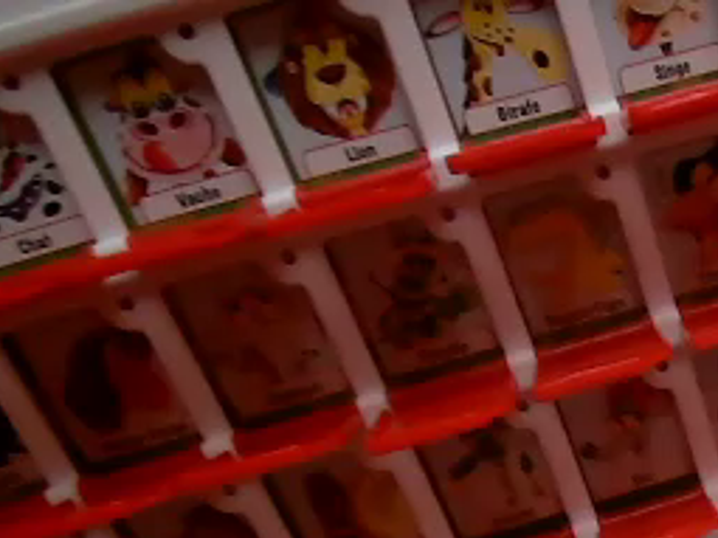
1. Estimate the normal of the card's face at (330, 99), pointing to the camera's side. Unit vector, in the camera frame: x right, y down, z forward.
x=-0.15, y=0.12, z=-0.98
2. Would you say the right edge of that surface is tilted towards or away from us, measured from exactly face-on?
towards us
